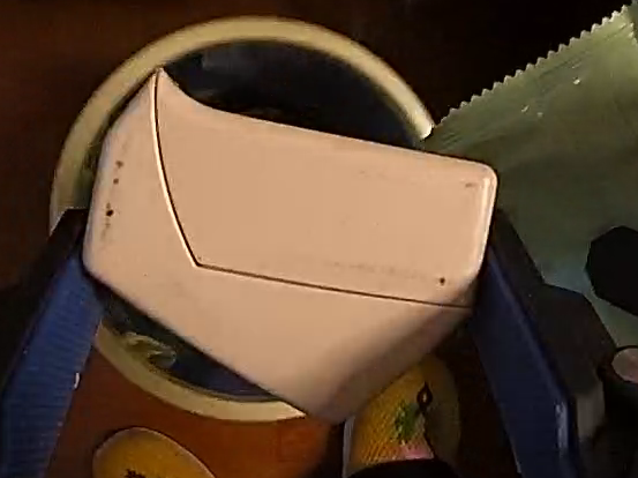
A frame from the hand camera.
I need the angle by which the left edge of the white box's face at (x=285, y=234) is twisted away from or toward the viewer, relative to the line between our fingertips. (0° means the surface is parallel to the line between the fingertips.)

1 deg toward

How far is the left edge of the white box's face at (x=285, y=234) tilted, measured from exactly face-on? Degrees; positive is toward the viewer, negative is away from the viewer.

2

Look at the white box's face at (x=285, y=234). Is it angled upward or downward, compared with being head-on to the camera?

Down

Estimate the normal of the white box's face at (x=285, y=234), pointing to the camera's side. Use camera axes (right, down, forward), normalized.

(0.09, 0.17, -0.98)

